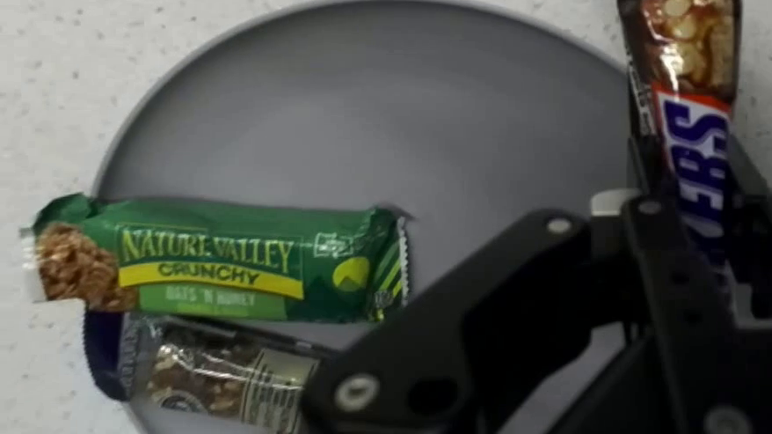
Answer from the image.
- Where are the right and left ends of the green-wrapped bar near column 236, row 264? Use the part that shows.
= column 410, row 275 and column 16, row 250
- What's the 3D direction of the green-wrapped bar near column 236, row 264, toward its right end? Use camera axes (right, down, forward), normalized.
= (0.97, 0.09, -0.21)
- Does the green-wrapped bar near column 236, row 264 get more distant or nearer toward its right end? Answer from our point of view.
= Nearer
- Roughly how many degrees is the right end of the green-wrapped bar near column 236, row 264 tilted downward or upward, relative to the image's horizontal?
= 4° down
